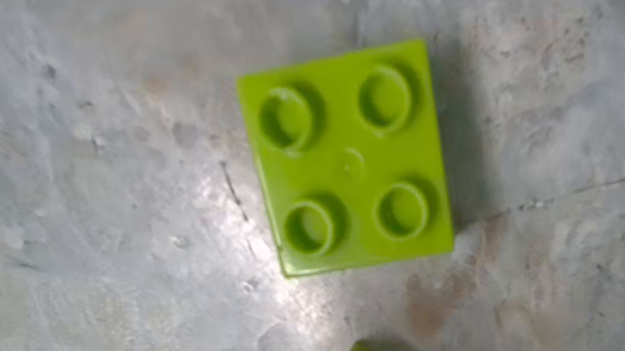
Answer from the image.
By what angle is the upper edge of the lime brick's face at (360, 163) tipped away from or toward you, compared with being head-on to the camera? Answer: Toward me by 2°
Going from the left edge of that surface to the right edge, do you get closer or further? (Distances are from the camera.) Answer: Closer
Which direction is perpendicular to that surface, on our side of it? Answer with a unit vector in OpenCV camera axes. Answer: [-0.23, 0.06, -0.97]
